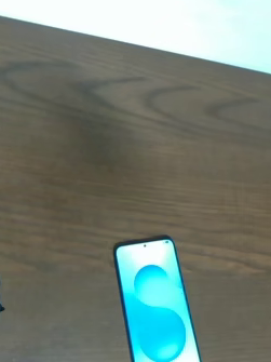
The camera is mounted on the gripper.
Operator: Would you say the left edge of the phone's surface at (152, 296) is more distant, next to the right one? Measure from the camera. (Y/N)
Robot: N
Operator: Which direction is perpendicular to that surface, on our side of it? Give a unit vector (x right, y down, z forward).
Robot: x=0.25, y=-0.38, z=-0.89
